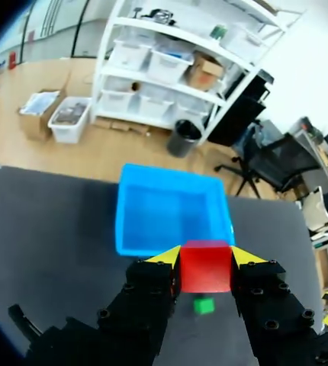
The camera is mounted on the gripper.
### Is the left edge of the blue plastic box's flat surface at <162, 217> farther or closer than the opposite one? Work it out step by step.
Normal (right, down, forward): (0.29, -0.47, -0.84)
Result: closer

